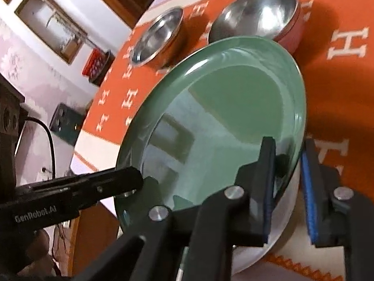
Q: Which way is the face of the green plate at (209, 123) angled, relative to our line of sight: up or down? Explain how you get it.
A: Normal (right, down, forward): x=-0.76, y=-0.26, z=-0.60
Result: up
